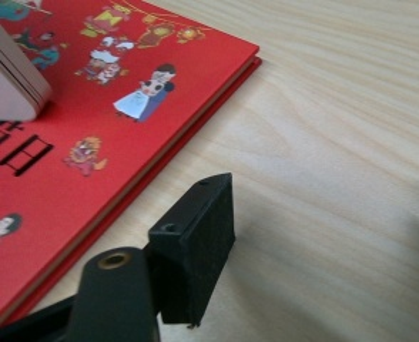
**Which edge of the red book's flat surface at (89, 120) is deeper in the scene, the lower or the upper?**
Upper.

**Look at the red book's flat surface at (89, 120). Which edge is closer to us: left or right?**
Right.

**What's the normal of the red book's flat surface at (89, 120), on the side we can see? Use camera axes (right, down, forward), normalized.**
x=-0.27, y=-0.50, z=-0.83

